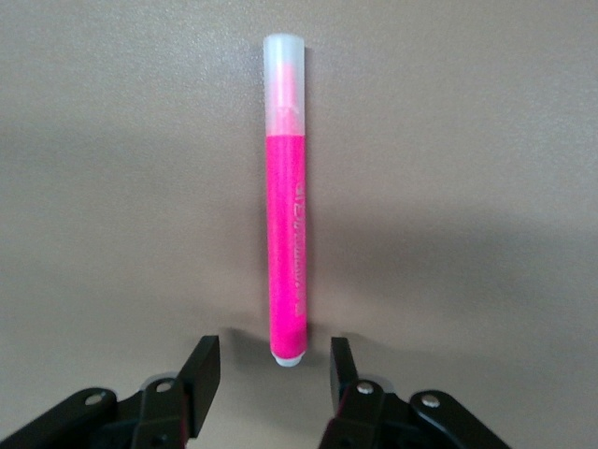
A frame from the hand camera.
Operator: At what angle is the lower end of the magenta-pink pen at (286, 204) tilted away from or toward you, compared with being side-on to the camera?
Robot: Away by 7 degrees
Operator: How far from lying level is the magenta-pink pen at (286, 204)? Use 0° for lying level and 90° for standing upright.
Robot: 2 degrees
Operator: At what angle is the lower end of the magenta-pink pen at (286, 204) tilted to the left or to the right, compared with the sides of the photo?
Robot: Right by 1 degree
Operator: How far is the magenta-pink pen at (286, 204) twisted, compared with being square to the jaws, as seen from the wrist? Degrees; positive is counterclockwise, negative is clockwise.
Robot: 0
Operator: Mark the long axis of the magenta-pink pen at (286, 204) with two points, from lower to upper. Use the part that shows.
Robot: (288, 366) and (284, 34)
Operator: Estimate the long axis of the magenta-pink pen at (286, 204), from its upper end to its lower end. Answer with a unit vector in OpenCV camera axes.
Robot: x=0.01, y=0.99, z=0.16
